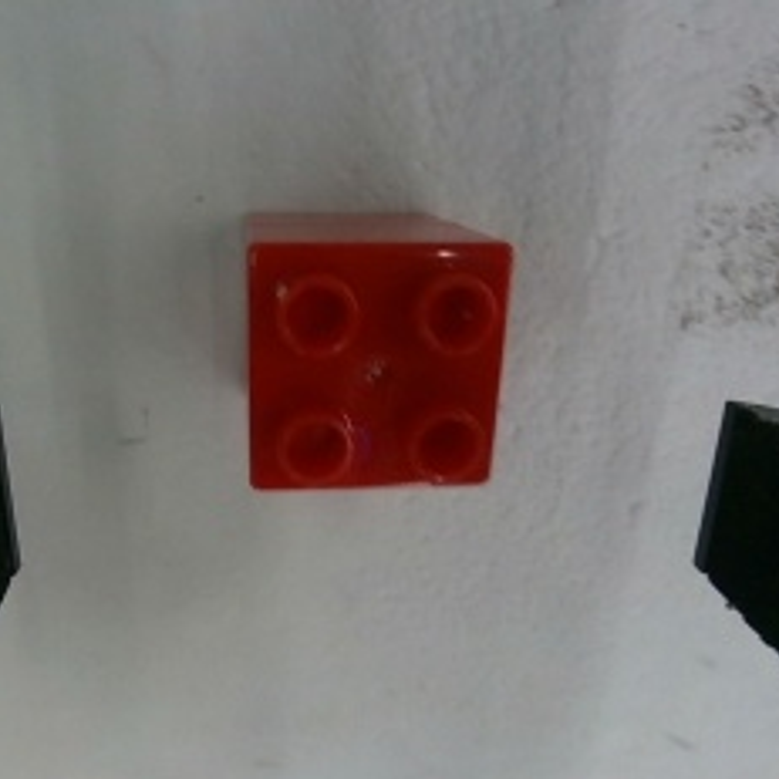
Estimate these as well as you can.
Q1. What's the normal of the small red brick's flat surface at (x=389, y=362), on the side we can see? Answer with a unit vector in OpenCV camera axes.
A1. x=0.21, y=0.33, z=-0.92

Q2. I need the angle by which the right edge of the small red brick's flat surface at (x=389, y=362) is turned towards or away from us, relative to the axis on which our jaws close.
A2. away by 4°

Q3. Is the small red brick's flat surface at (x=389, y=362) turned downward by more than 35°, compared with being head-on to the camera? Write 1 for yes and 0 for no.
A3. 0

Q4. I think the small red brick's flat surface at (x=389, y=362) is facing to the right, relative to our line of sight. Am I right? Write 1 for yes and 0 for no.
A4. 1

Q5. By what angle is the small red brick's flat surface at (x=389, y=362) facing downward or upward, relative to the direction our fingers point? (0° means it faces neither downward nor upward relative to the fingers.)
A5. down by 2°

